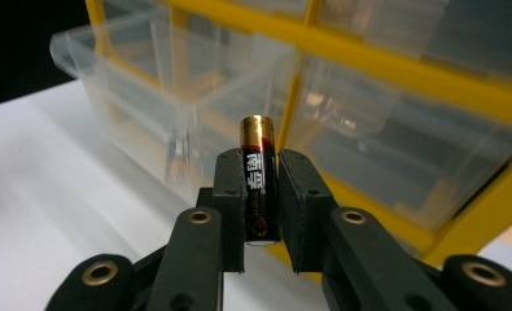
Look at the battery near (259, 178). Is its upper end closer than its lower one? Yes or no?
No.
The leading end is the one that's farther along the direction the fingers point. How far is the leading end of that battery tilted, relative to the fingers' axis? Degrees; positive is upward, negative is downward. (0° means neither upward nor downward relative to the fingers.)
48
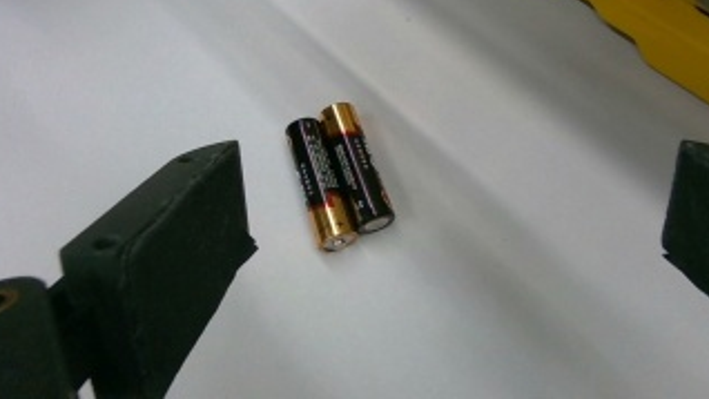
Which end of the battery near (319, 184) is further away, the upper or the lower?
The upper end.
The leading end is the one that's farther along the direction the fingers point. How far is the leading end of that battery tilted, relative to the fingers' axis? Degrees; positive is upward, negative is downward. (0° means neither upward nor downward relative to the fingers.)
45
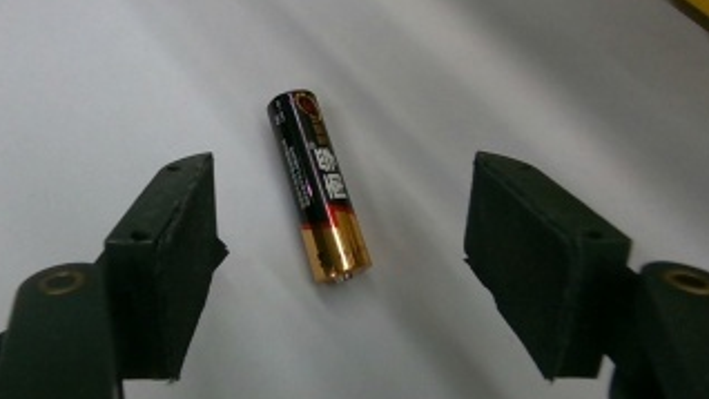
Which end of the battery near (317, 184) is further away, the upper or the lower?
The upper end.
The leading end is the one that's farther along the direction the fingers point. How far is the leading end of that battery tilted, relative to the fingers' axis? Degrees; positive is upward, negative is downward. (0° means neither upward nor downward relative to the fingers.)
53
